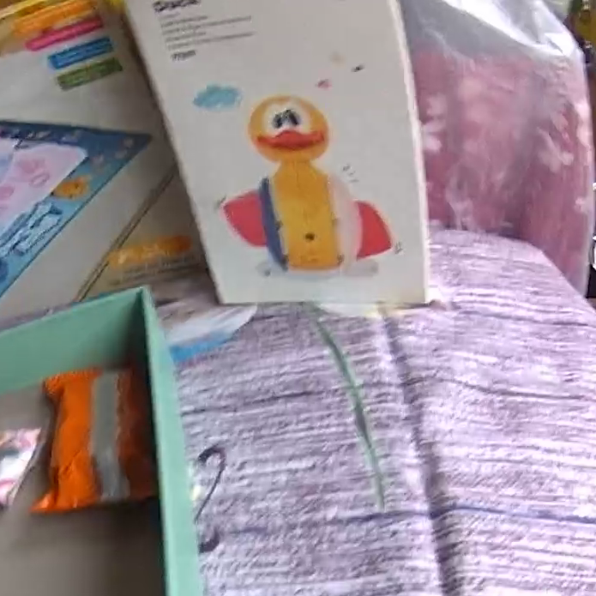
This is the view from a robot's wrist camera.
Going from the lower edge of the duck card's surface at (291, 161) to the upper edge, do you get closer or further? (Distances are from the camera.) closer
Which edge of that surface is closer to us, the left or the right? the right edge
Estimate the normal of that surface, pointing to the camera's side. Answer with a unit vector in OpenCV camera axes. [-0.15, 0.53, -0.84]
